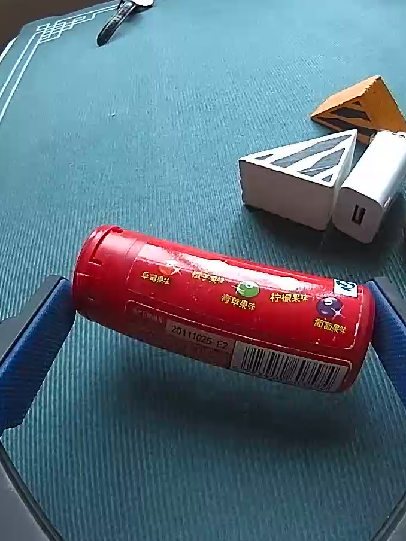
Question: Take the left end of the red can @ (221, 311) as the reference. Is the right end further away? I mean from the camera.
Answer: No

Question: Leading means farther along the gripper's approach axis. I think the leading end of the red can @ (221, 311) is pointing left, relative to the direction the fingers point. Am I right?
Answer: Yes

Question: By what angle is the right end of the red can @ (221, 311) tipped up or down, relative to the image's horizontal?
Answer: Down by 14°

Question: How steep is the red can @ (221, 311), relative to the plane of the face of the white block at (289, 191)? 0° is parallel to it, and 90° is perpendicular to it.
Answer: 12°

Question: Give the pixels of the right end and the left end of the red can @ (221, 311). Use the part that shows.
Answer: (370, 341) and (75, 266)

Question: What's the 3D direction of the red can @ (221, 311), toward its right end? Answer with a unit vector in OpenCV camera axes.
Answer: x=0.95, y=0.24, z=-0.20

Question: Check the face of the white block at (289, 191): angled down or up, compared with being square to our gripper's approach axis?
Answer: Down

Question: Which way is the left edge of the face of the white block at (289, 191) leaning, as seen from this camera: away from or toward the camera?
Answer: Away from the camera

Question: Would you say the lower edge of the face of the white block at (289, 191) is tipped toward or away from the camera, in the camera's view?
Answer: Away from the camera

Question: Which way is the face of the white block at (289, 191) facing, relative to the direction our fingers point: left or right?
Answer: Left

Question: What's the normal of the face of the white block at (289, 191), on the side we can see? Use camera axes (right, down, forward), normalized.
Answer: x=-0.50, y=0.77, z=-0.39

